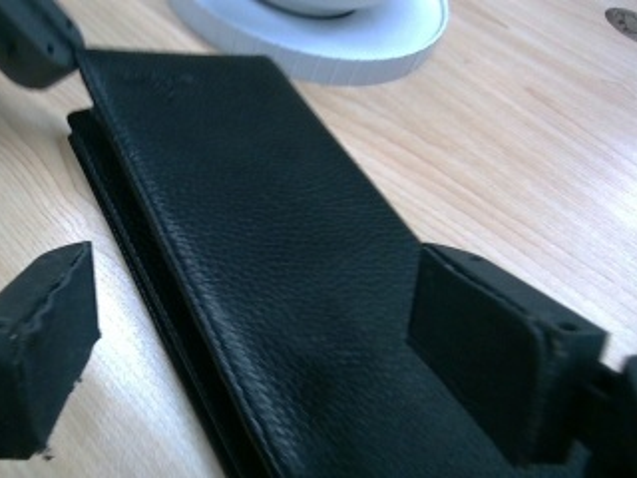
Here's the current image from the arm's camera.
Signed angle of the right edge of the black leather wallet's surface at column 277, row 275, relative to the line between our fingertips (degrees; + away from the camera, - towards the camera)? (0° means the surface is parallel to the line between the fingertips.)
13
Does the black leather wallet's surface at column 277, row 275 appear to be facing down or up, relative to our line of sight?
Up
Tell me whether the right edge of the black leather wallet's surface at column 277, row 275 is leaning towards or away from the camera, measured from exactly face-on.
Away from the camera
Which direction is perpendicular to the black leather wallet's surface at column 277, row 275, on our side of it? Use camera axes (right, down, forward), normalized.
x=0.42, y=-0.52, z=-0.74
